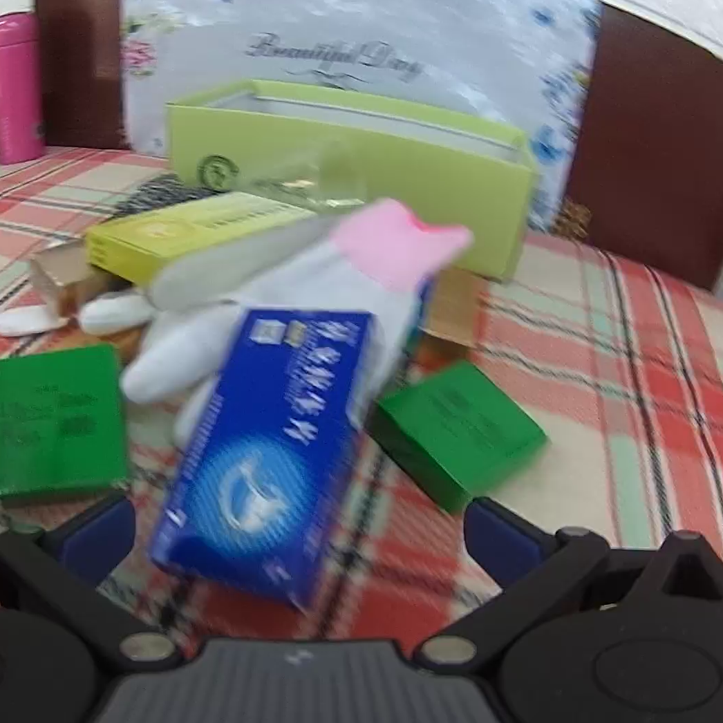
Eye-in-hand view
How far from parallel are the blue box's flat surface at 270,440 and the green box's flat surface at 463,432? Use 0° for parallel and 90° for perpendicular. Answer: 17°
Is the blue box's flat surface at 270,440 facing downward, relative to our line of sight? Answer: no
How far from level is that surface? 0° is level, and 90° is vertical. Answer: 17°
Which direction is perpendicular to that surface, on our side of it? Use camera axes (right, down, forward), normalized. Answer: [-0.04, -0.63, -0.78]
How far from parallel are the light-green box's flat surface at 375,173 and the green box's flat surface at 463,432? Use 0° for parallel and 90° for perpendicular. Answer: 90°
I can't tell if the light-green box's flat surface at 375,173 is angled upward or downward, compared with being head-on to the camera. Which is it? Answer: down
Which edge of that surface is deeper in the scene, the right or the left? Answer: left
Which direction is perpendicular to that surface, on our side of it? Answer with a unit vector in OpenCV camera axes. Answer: [-0.25, 0.59, -0.77]
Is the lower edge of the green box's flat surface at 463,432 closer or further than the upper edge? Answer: closer
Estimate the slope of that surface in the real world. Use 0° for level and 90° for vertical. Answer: 3°
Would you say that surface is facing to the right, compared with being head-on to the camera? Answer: yes
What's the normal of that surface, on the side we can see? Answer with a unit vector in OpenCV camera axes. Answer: [0.19, -0.74, -0.64]
